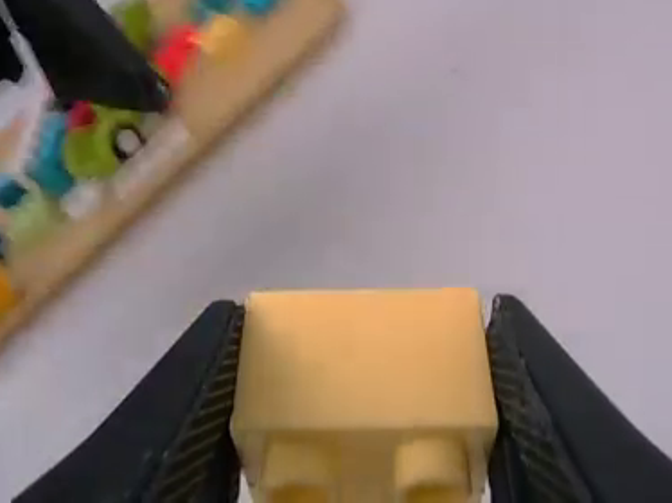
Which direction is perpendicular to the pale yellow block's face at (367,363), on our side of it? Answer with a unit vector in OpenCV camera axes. [-0.04, -0.57, -0.82]
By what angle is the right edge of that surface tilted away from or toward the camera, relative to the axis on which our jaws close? 0°
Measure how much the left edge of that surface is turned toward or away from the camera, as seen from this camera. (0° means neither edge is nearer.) 0°
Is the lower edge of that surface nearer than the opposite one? Yes
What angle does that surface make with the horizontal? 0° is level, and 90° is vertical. 30°
